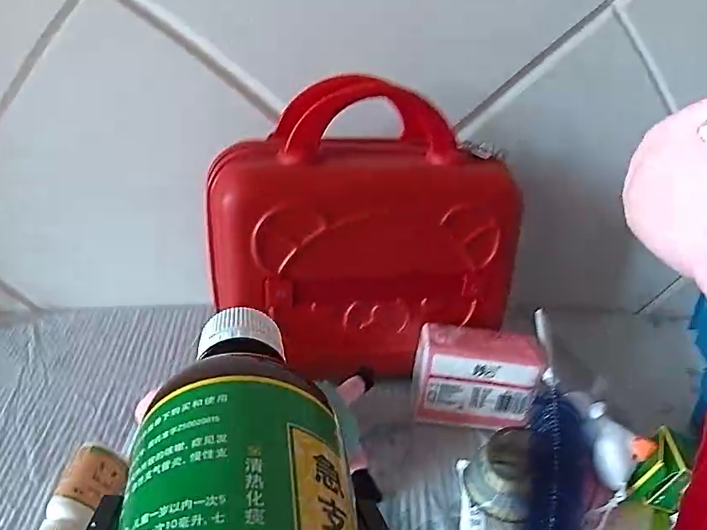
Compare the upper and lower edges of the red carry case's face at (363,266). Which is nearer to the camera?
the upper edge
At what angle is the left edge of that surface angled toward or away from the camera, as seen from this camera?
toward the camera by 13°
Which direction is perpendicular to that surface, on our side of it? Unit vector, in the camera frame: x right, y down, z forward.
(0.19, 0.40, -0.90)
